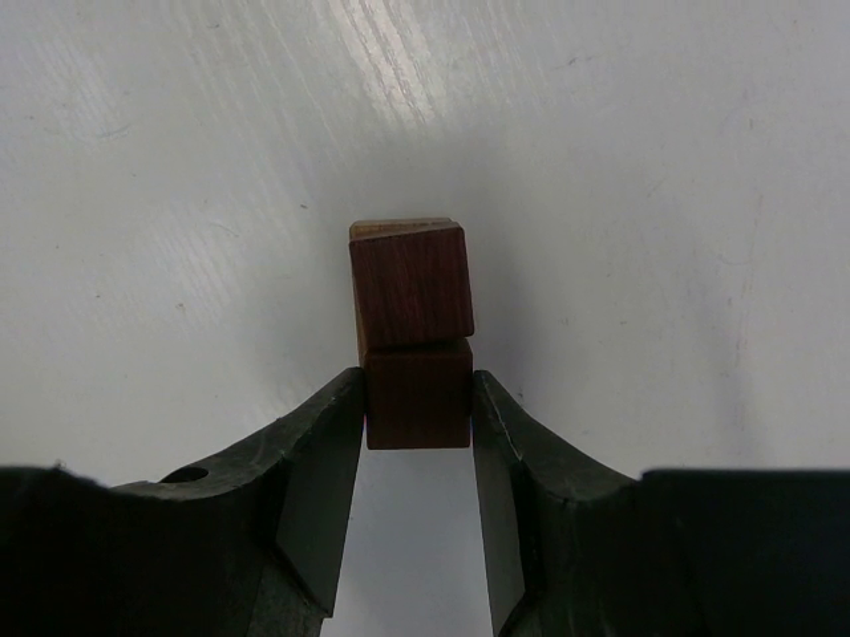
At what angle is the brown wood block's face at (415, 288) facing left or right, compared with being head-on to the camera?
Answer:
Right by 3 degrees.
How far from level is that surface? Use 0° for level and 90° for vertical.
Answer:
8 degrees.
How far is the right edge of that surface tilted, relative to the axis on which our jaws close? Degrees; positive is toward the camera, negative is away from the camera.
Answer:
-5
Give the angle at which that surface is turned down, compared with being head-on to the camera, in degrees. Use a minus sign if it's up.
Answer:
6
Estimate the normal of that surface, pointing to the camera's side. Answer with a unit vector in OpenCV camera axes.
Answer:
x=0.06, y=0.16, z=-0.98
